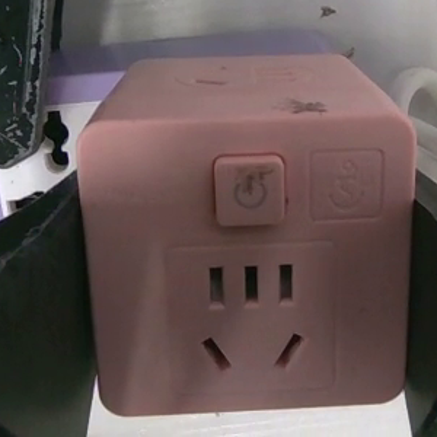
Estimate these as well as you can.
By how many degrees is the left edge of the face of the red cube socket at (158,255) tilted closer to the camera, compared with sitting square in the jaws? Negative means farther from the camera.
2
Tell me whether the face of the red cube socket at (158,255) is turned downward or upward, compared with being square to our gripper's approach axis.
Upward.
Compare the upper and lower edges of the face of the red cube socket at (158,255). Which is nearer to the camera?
The upper edge.
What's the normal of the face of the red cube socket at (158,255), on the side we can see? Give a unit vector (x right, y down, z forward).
[-0.01, 0.36, -0.93]
